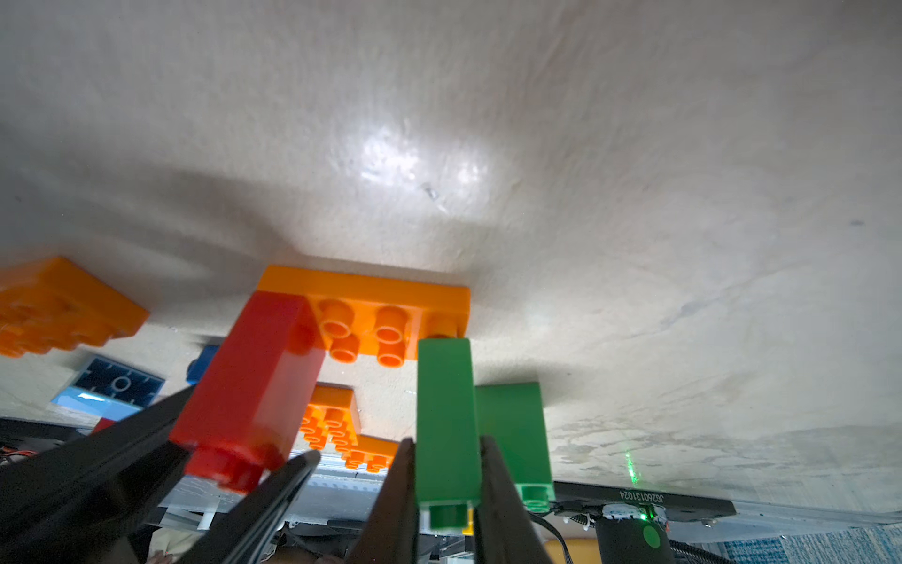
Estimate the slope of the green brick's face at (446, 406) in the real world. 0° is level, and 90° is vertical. 86°
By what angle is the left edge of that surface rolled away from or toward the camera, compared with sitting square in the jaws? 0°
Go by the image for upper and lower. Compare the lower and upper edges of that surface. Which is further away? the upper edge
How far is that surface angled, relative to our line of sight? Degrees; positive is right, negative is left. 0
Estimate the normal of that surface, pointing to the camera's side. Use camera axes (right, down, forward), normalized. x=0.02, y=-0.58, z=-0.81
